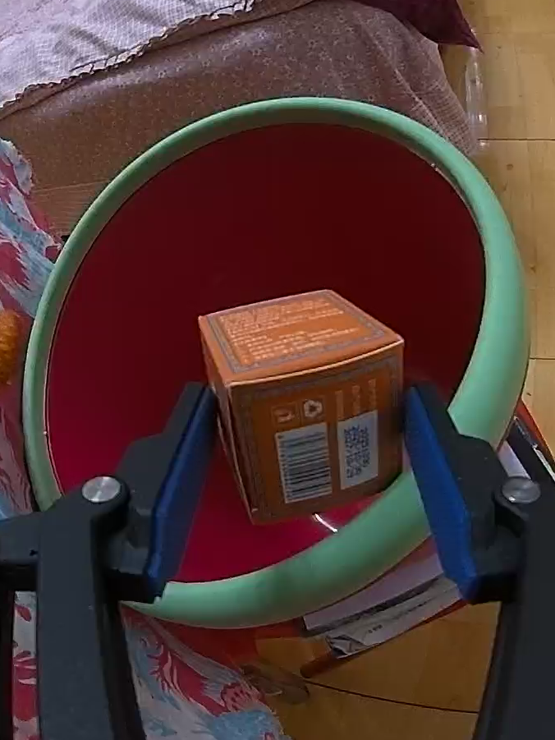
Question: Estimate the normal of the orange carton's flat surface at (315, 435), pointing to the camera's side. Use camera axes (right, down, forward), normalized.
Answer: (0.20, 0.32, -0.93)

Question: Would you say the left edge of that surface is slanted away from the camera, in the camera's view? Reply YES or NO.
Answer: NO

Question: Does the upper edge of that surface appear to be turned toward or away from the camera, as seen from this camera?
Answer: toward

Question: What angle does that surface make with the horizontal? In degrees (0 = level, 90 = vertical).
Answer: 55 deg

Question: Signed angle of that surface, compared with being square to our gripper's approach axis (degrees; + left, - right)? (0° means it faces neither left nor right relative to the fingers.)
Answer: -15

